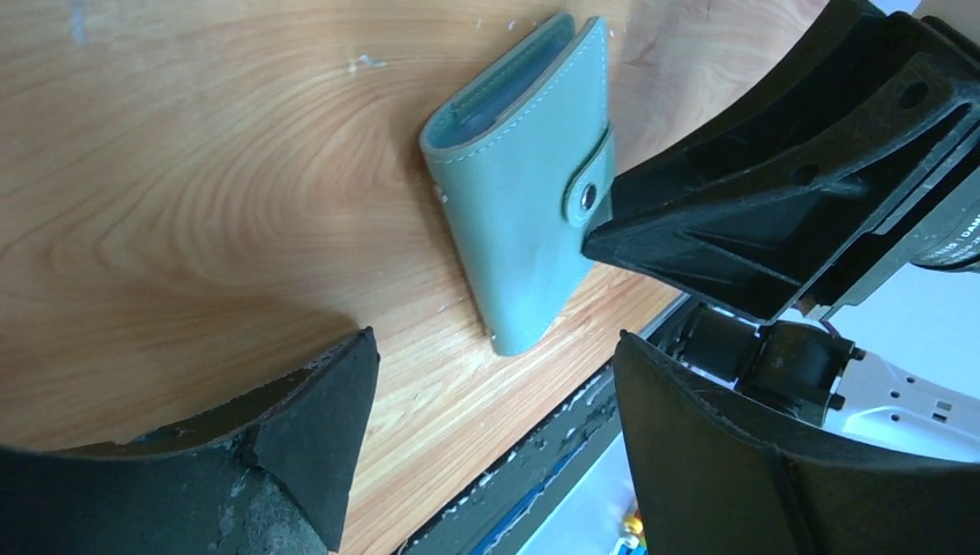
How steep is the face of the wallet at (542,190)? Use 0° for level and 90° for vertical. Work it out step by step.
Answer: Normal (right, down, forward): x=0.75, y=0.41, z=-0.52
Up: x=0.76, y=0.37, z=-0.53
Result: 2°.
